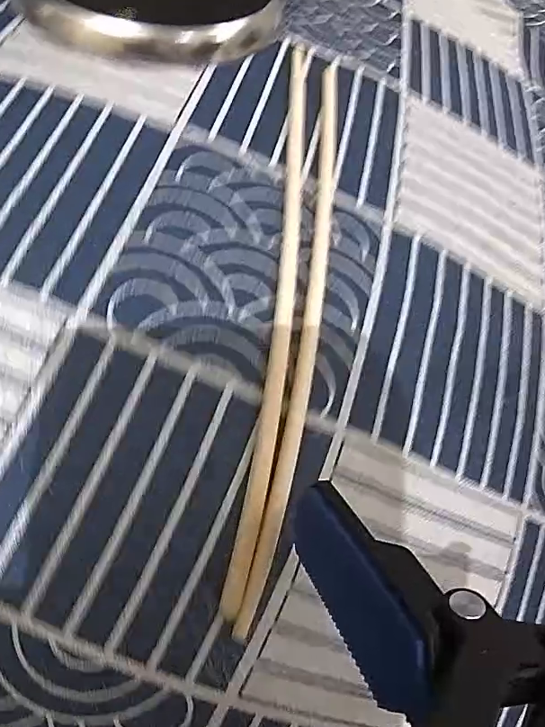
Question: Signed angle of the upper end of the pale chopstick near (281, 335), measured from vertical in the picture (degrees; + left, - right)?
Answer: -7

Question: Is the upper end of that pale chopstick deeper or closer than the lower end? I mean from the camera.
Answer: Deeper

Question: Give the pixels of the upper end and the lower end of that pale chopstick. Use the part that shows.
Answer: (294, 44) and (227, 621)

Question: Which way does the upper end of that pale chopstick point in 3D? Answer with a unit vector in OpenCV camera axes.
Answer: [0.12, -0.92, 0.38]

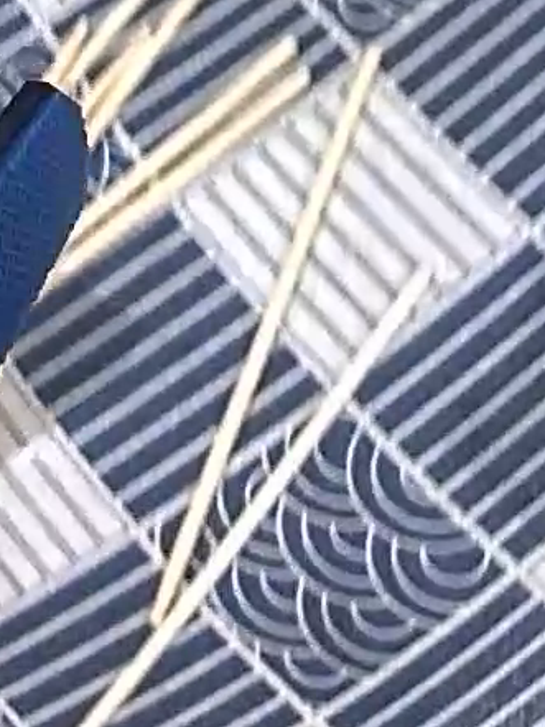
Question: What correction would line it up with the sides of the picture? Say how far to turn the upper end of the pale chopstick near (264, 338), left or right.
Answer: Turn it 21 degrees left

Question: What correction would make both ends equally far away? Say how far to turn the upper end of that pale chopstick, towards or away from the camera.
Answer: Turn it 3 degrees towards the camera

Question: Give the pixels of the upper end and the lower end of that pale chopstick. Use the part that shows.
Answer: (376, 46) and (153, 622)

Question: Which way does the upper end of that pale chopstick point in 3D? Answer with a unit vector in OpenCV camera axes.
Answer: [0.35, -0.93, 0.03]

